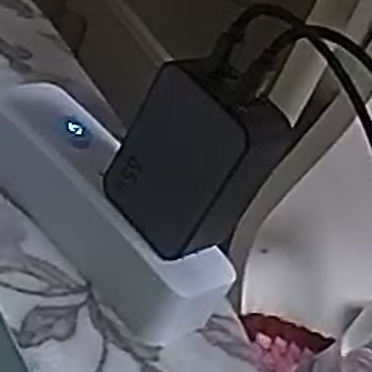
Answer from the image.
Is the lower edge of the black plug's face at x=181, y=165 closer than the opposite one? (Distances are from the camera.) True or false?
false
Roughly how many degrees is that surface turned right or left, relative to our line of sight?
left by 32 degrees
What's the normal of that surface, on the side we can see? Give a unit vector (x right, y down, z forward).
x=-0.52, y=0.19, z=-0.83
